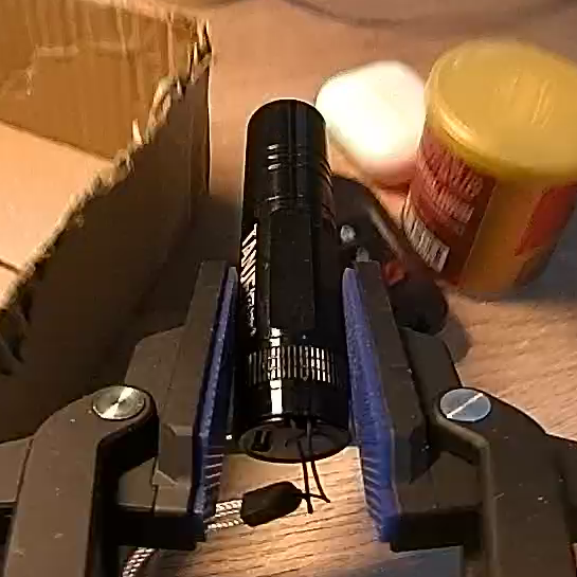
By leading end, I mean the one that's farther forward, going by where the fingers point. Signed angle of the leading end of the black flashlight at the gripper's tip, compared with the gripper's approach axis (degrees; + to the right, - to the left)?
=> 1
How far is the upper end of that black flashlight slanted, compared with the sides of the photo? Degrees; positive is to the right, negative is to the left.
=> 0
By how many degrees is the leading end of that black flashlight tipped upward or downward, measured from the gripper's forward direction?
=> 21 degrees upward
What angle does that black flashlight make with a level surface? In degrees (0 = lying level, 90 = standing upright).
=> 5 degrees
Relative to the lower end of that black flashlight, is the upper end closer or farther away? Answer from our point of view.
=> farther away
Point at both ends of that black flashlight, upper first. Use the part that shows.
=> (294,99) and (291,462)
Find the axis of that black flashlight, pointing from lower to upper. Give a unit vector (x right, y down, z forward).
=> x=0.01, y=-0.78, z=0.62
